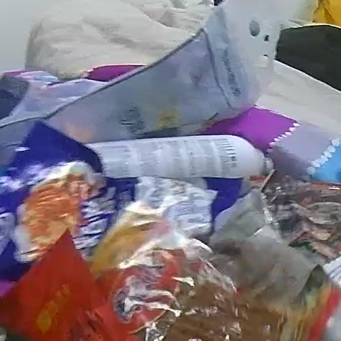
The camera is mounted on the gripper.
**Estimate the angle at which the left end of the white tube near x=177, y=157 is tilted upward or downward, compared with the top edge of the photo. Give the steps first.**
Ends: left x=88, y=161; right x=266, y=159
Result: 1 deg downward

